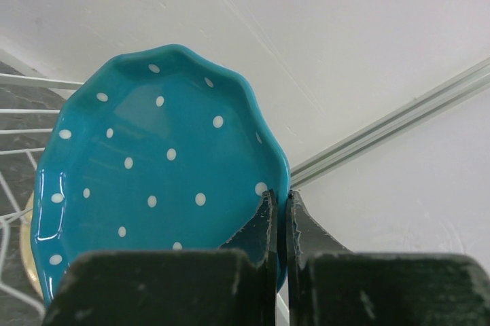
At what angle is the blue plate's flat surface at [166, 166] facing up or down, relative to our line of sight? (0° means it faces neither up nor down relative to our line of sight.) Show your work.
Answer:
Normal (right, down, forward): x=-0.50, y=-0.06, z=-0.86
Result: Up by 4 degrees.
